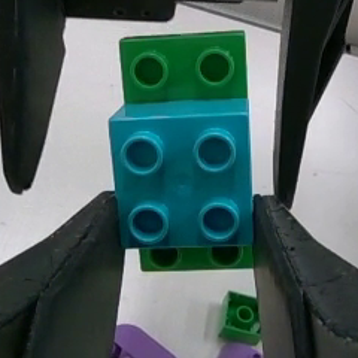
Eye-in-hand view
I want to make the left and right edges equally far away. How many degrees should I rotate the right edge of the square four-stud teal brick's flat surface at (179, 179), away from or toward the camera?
Turn it away from the camera by 6 deg
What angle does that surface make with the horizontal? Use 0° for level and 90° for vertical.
57 deg
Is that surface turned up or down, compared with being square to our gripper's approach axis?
Up
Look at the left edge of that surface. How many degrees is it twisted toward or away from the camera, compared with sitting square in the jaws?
Away by 3 deg
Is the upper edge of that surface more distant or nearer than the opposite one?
Nearer
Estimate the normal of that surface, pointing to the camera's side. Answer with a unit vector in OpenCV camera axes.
x=-0.11, y=0.28, z=-0.95
